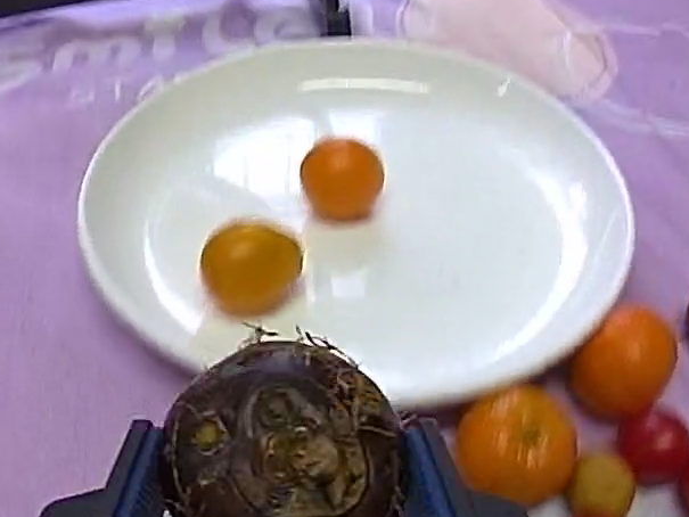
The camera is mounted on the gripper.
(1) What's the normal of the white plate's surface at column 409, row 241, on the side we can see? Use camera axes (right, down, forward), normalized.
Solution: (0.03, -0.70, -0.71)
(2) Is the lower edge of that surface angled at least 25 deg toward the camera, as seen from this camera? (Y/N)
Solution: Y
